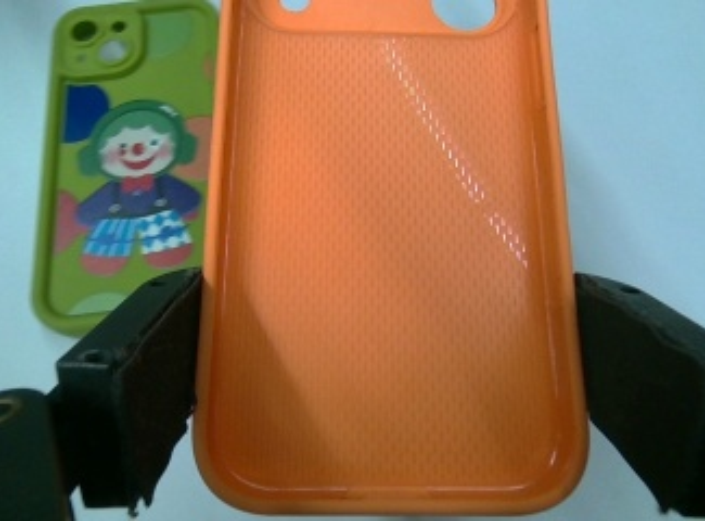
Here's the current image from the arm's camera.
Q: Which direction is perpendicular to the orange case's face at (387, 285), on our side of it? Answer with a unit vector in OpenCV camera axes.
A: [0.05, -0.23, -0.97]
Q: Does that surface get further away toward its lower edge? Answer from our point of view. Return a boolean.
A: false
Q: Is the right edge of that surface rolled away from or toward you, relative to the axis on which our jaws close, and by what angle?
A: 0°
